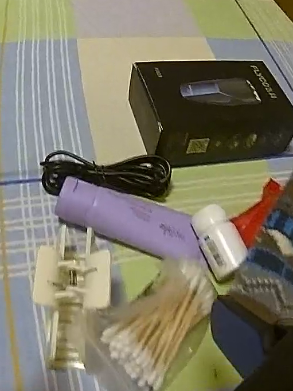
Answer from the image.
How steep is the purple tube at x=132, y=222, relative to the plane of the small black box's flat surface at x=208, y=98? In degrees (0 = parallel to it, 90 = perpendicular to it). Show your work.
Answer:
Ends: right x=206, y=248; left x=59, y=194
Axis, left to right (right, down, forward): [0.93, 0.35, 0.15]
Other normal: [0.18, -0.54, -0.82]
Result: 8 degrees
